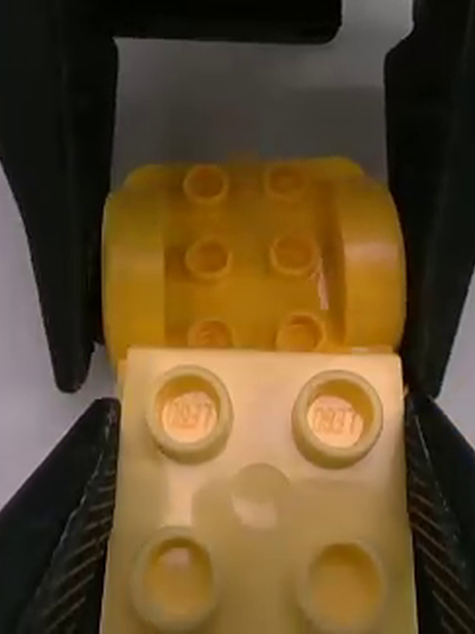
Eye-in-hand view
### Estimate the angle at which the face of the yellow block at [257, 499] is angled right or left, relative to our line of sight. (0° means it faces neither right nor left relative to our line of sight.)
0°.

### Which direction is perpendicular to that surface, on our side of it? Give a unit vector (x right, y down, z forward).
(-0.03, -0.27, -0.96)

